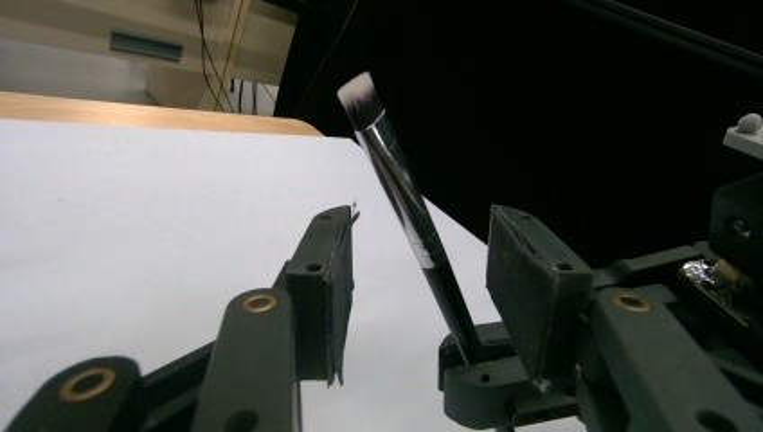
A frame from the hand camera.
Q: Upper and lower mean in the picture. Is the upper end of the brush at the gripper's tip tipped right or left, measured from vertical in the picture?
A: Left
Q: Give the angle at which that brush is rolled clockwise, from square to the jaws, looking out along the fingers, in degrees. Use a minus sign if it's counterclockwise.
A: -23
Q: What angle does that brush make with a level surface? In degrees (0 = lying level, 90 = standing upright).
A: 43°
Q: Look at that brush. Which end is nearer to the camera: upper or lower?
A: Upper
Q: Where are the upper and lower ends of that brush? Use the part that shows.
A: (352, 77) and (477, 362)
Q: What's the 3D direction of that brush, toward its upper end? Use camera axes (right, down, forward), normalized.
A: x=-0.38, y=-0.78, z=-0.49
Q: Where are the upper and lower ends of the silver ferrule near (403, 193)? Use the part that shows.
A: (370, 119) and (435, 266)
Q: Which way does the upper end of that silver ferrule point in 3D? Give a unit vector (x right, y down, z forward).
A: x=-0.39, y=-0.78, z=-0.49
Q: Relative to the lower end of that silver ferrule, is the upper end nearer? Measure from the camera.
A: Yes
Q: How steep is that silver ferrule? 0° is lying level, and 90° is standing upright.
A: 43°
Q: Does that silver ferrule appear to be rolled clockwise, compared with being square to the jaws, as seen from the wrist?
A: No
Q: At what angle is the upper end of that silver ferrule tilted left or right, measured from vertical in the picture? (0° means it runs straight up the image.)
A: Left by 24°
